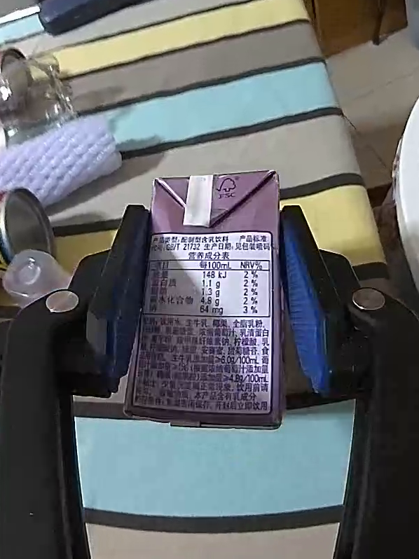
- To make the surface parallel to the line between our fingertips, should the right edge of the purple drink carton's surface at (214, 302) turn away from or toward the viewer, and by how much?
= turn it away from the viewer by 7 degrees
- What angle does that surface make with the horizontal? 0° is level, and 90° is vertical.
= 10 degrees
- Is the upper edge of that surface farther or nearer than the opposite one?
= farther
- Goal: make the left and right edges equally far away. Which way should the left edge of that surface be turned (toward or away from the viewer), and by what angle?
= turn it toward the viewer by 7 degrees
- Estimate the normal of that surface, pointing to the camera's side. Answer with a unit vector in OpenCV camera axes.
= [-0.12, -0.30, -0.95]
